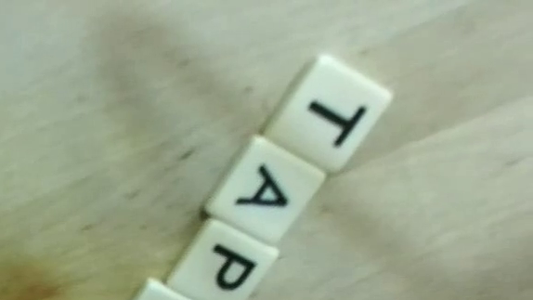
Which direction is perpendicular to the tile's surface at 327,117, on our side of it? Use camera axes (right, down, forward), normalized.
(0.37, 0.16, -0.91)
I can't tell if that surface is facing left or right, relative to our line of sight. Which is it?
Right.
